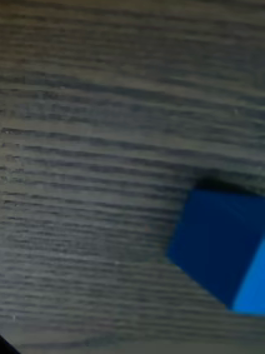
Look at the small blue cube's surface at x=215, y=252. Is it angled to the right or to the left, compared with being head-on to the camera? To the left
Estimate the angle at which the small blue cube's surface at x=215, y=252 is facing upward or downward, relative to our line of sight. Upward by 3°
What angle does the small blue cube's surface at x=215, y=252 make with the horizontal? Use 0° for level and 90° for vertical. 89°
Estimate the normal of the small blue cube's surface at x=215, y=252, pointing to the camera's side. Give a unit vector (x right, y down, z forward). (-0.80, -0.09, -0.59)
